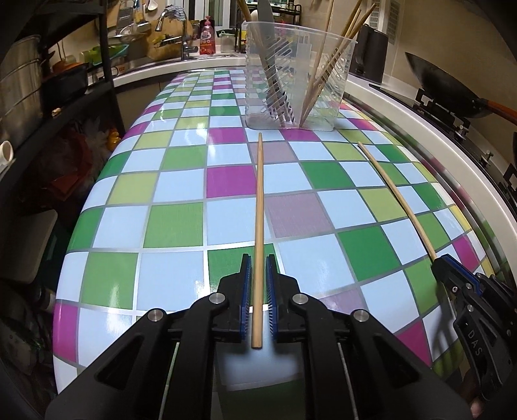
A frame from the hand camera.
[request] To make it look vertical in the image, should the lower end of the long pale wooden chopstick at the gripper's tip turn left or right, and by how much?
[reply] turn it right by 1 deg
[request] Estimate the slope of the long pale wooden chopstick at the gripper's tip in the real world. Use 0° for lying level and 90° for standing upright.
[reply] 2 deg
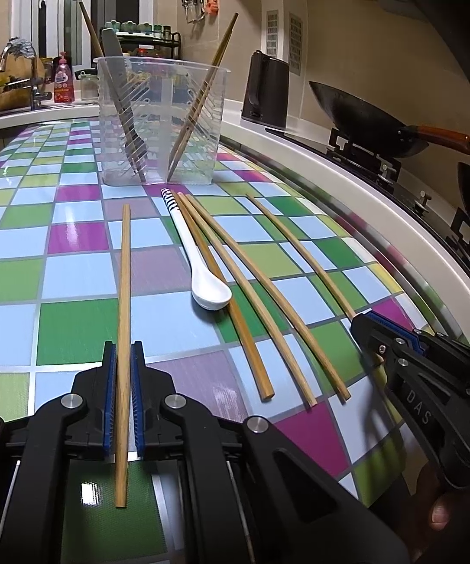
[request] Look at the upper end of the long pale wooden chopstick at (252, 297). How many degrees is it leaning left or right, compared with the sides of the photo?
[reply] left by 32 deg
